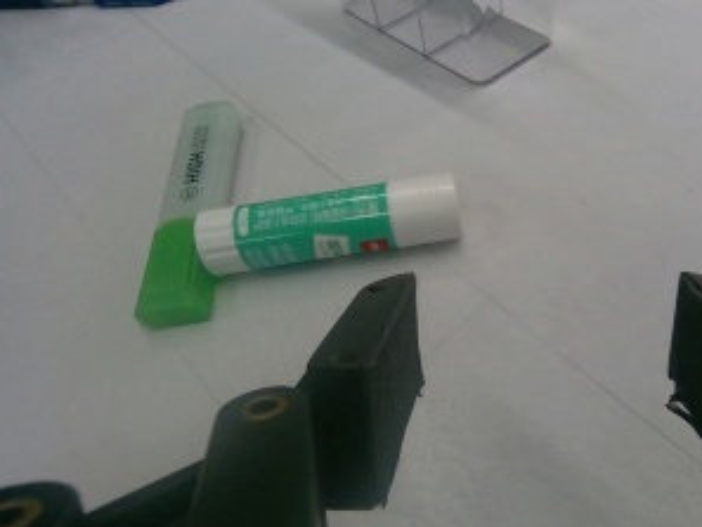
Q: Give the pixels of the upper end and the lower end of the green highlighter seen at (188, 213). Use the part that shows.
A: (215, 98) and (161, 328)
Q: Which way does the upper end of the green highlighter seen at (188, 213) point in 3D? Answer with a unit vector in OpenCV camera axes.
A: x=-0.01, y=-0.78, z=0.62
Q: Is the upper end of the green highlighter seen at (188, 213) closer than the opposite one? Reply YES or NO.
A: NO
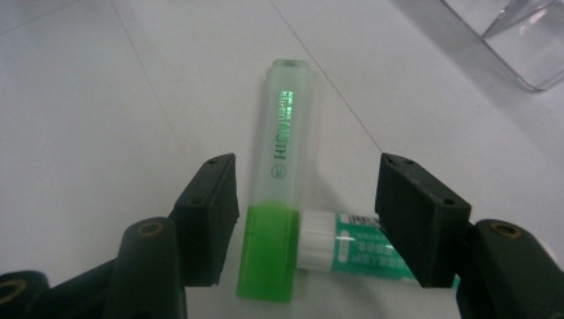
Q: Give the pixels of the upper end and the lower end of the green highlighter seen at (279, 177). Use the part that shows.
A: (293, 60) and (263, 299)
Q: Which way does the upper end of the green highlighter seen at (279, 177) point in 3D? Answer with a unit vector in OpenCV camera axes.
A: x=0.12, y=-0.94, z=0.31
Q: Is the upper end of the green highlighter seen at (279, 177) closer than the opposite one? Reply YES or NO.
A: NO
